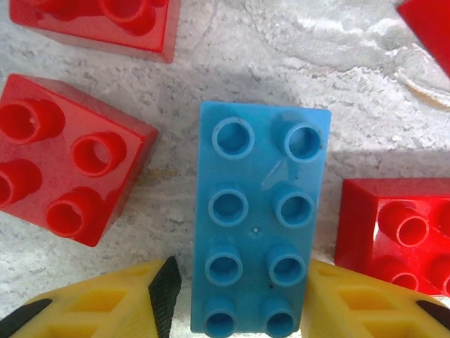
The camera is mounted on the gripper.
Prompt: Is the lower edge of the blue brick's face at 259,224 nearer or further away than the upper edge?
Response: further away

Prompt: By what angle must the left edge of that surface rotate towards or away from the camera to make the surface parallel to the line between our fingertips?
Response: turn it 4 degrees away from the camera

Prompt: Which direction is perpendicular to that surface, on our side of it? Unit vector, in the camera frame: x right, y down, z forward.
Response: x=0.04, y=0.24, z=-0.97

